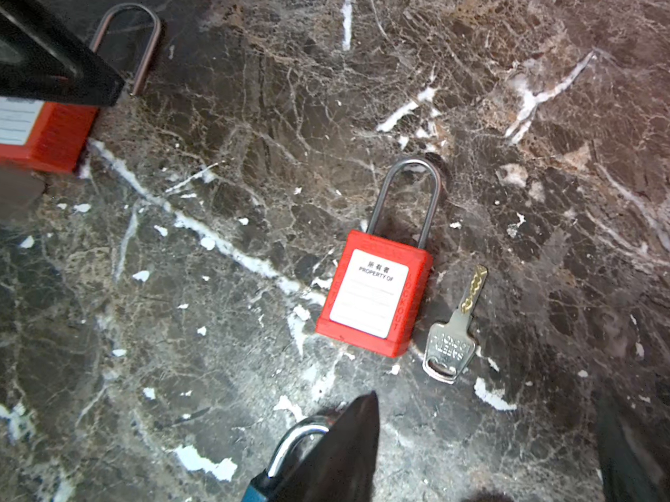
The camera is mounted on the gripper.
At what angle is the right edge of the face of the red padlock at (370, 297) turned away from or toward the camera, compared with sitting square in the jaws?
3° toward the camera

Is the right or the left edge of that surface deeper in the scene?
the left edge

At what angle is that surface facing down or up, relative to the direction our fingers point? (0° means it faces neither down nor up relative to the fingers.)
41° up

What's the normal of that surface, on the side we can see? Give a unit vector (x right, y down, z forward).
[-0.41, -0.15, -0.90]

